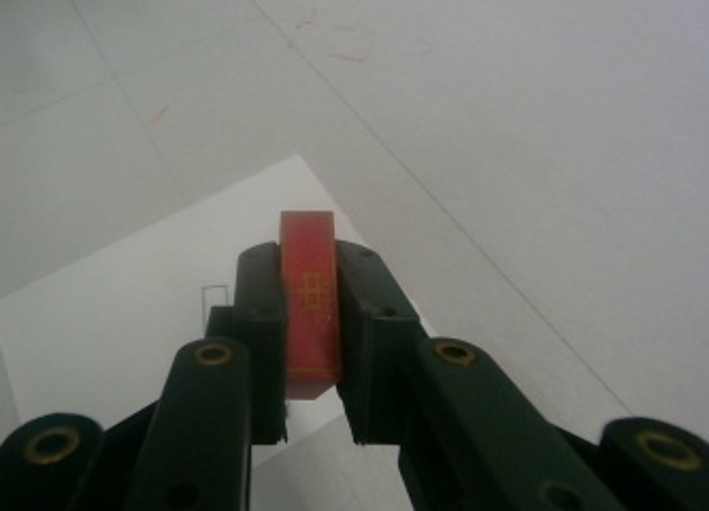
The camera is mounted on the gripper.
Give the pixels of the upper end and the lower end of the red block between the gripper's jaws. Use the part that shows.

x=305, y=211 and x=314, y=399

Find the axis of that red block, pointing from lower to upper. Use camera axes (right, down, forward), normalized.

(-0.09, -0.87, 0.48)

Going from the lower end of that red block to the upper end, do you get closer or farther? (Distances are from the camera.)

Farther.

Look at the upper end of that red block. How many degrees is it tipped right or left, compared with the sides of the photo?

3° left.

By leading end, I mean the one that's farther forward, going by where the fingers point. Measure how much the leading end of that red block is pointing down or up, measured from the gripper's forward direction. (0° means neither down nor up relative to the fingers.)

43° up.

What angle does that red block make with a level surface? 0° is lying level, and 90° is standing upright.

1°.

